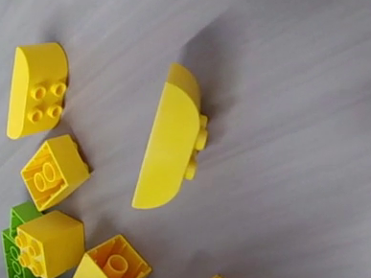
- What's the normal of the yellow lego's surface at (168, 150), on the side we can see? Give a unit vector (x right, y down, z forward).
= x=-0.12, y=0.41, z=-0.90
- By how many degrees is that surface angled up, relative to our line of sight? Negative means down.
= -26
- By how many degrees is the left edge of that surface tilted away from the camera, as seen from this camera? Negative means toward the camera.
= 10
